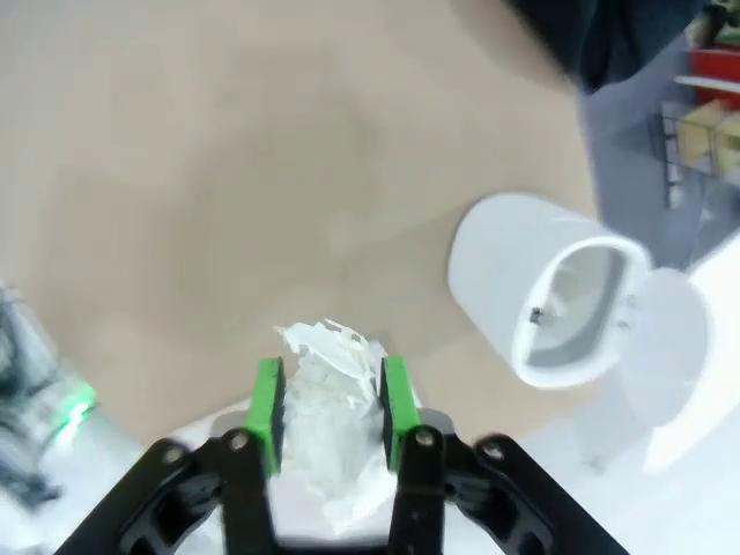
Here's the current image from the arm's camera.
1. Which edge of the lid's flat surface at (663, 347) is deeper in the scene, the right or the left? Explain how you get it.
Normal (right, down, forward): (-0.98, -0.21, 0.03)
Result: left
